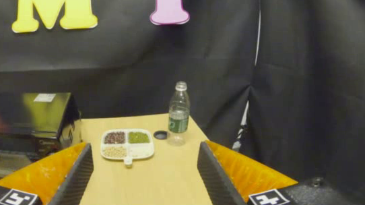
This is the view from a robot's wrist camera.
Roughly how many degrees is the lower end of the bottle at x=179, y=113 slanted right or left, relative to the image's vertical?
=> Left by 5°
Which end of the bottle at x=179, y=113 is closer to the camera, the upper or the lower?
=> Upper
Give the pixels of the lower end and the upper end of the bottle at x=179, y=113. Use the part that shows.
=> x=175, y=144 and x=181, y=81
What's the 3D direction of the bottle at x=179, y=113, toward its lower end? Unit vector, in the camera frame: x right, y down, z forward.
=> [-0.06, 0.96, 0.27]
